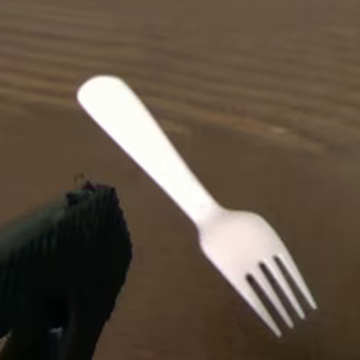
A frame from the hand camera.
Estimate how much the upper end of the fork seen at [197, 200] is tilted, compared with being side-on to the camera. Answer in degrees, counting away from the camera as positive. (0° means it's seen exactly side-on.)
38
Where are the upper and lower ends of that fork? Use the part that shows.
[92, 79] and [303, 320]
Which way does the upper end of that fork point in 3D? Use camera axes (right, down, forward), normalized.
[-0.51, -0.59, 0.62]
